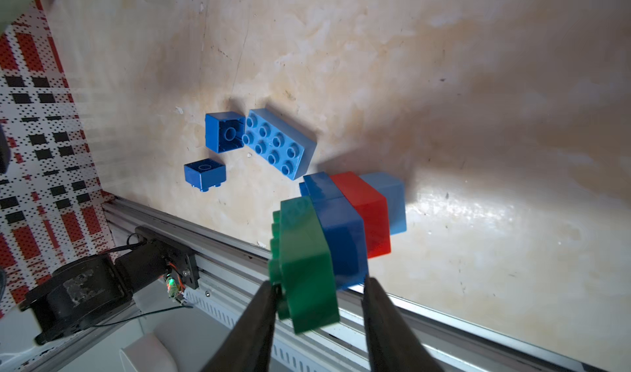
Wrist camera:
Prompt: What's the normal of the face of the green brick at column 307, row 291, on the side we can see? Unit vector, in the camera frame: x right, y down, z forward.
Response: x=0.15, y=0.13, z=-0.98

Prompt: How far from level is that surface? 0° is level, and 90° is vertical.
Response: 42°

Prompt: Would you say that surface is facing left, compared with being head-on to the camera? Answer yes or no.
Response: No

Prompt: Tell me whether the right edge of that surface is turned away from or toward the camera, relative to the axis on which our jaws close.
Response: Away

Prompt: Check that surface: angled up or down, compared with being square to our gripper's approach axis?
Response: Up

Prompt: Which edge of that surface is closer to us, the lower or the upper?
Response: Upper

